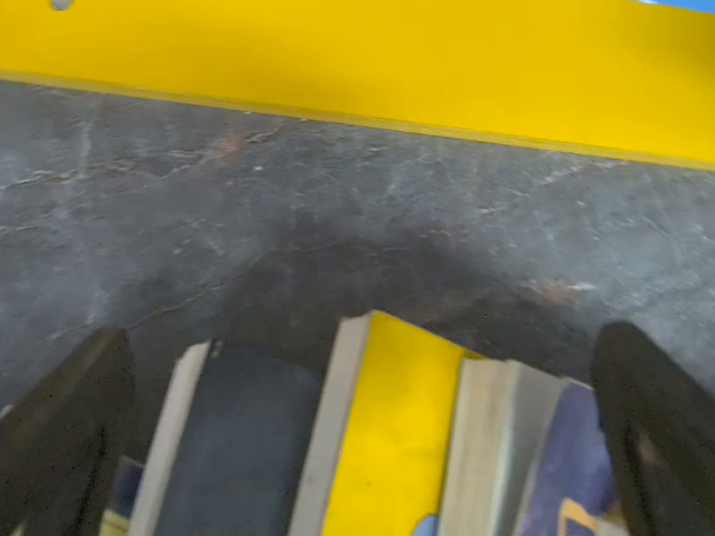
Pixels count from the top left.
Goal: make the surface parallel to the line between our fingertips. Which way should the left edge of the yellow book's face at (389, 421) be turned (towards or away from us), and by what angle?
Turn it 26° away from us.

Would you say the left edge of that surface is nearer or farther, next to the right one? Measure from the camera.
Nearer.

